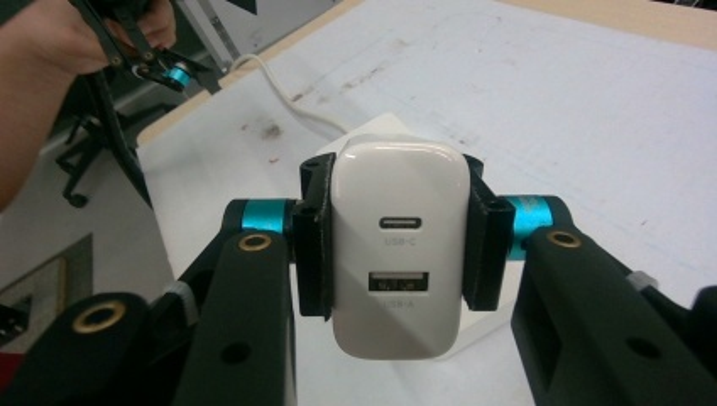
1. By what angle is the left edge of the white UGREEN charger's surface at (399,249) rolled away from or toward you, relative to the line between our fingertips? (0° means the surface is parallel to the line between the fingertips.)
3° away
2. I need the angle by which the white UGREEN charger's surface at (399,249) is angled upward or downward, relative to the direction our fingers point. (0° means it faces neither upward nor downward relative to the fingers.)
5° up
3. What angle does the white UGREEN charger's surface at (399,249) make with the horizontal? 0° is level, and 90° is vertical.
53°
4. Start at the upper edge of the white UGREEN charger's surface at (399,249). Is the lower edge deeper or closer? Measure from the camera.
deeper
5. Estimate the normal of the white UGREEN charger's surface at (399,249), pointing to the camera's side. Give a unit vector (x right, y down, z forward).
(-0.04, 0.22, -0.97)
